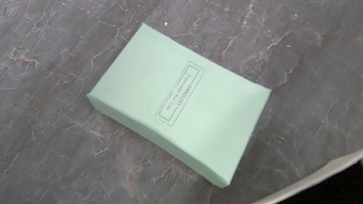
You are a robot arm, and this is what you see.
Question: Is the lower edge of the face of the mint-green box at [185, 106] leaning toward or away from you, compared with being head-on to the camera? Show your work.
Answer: Normal (right, down, forward): [0.02, -0.38, -0.92]
Result: Toward me

